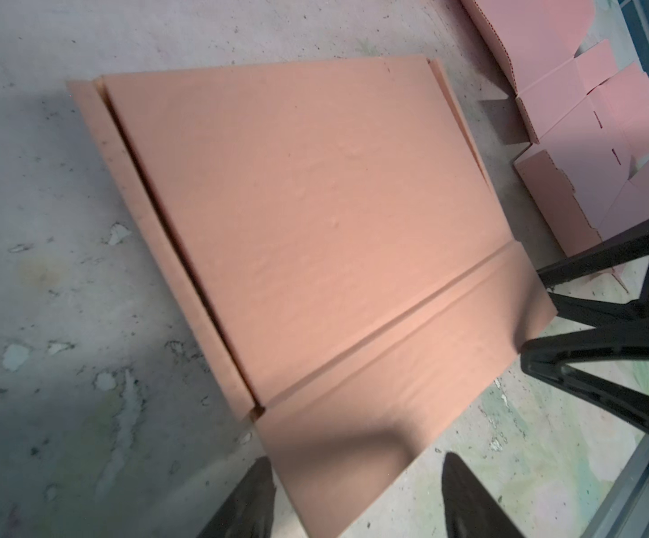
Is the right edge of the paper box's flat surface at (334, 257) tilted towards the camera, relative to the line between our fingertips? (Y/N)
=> N
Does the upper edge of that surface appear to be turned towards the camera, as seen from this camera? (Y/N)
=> N
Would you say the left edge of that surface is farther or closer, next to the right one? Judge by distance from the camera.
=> Closer.
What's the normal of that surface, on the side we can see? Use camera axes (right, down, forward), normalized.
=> (0.32, -0.31, -0.90)
